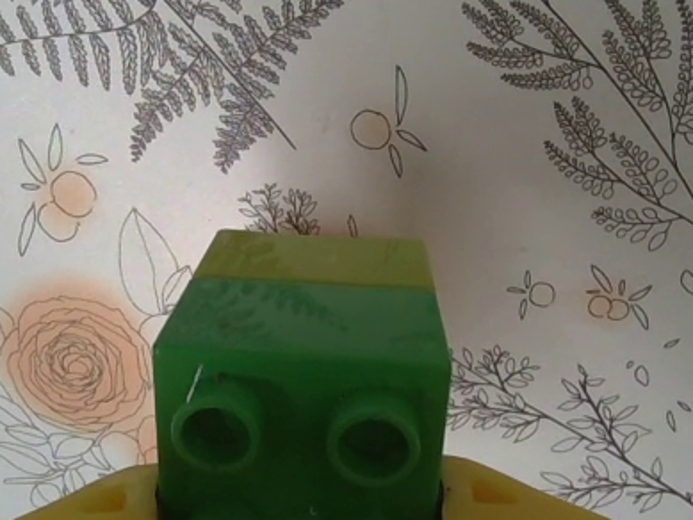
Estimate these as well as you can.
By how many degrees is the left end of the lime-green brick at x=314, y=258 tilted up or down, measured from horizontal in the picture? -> up by 3 degrees
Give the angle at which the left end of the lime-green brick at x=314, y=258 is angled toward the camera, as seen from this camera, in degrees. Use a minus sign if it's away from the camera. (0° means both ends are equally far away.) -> 0
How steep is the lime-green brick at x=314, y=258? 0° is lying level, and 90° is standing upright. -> 3 degrees
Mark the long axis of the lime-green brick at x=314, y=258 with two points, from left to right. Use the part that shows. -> x=196, y=253 and x=434, y=264
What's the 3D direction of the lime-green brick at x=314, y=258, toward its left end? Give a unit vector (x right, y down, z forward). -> (-1.00, -0.05, -0.05)
